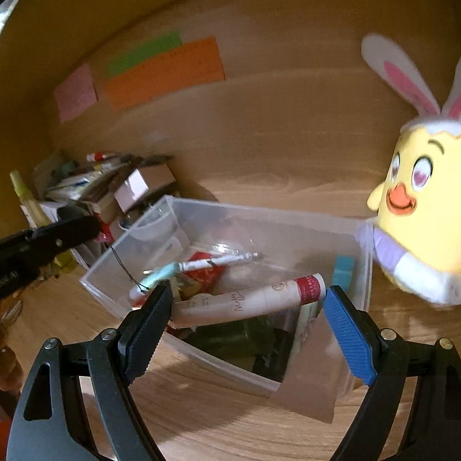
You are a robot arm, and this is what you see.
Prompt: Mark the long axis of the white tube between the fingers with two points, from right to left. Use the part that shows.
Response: (325, 284) and (168, 317)

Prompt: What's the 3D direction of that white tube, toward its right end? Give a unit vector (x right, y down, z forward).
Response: x=0.98, y=-0.20, z=-0.02

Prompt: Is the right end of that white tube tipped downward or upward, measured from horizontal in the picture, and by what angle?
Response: 12 degrees up.

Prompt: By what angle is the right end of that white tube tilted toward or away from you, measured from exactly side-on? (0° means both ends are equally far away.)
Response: 1 degree toward.

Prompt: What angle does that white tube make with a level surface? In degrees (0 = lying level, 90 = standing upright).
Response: 3 degrees.

